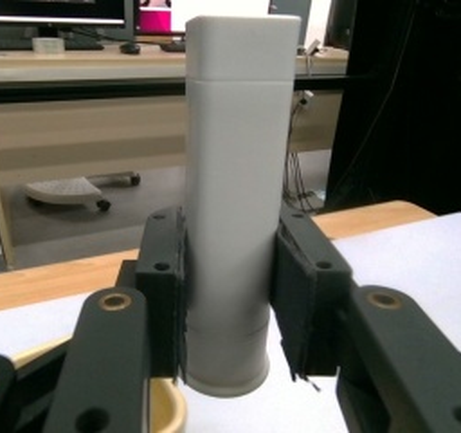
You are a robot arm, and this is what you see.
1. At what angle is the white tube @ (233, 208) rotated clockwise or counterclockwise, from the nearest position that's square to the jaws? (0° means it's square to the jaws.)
2° CW
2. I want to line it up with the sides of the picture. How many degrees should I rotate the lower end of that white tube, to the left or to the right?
turn it 4° right
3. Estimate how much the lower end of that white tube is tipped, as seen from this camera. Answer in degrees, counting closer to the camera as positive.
-19
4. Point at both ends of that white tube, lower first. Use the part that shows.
(219, 395) and (246, 16)
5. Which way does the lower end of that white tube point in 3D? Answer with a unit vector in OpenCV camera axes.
x=-0.07, y=0.96, z=0.29
